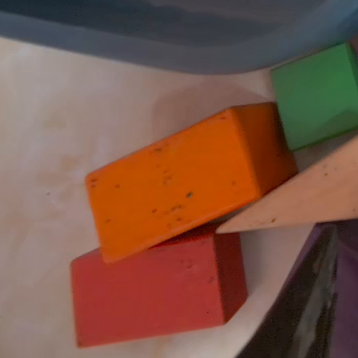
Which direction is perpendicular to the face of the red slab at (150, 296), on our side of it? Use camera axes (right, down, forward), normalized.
(-0.62, 0.24, -0.75)
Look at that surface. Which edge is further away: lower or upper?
lower
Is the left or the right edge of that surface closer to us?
right
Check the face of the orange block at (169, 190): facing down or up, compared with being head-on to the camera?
down
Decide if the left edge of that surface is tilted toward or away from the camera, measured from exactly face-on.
away
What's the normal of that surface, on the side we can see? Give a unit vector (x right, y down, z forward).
(-0.63, 0.21, -0.75)
